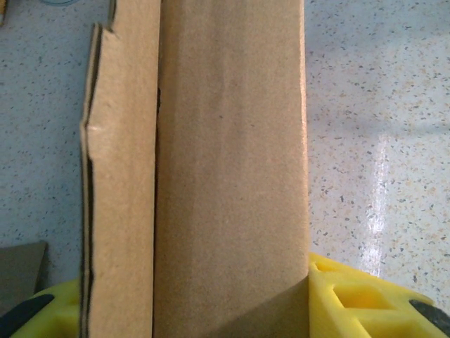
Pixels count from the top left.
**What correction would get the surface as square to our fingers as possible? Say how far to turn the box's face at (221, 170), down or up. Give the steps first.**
Normal (right, down, forward): [0.05, -0.12, -0.99]
Fingers: [0.02, -0.46, 0.89]
Result: turn it down by 34°

